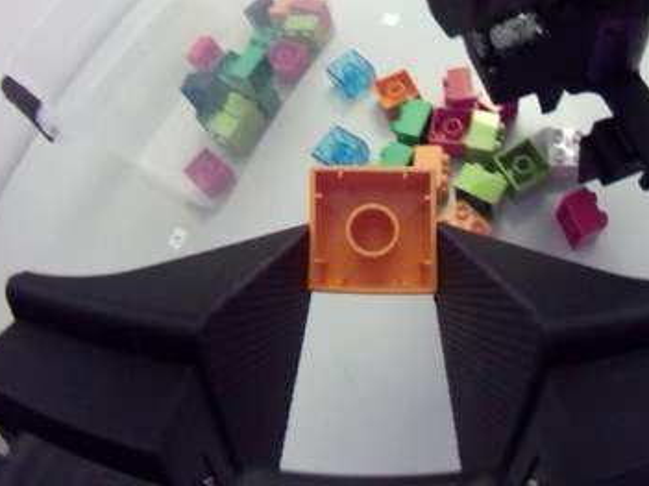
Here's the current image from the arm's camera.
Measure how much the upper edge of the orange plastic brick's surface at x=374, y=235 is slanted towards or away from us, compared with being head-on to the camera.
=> towards by 2°
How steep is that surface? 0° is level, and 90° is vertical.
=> 24°
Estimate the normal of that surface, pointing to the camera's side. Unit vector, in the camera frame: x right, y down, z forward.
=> x=-0.11, y=0.05, z=-0.99
